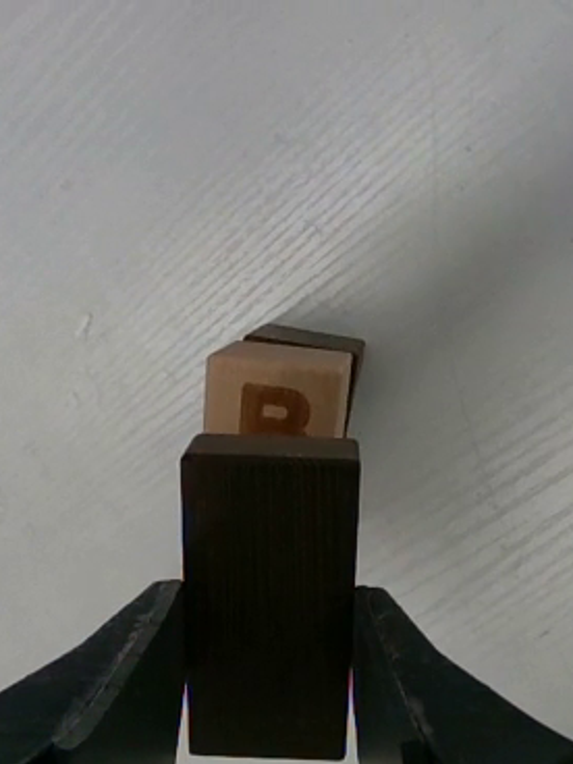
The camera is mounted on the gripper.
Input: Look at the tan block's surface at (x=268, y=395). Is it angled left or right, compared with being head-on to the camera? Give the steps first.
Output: Normal (right, down, forward): [-0.13, 0.12, -0.98]
Result: left
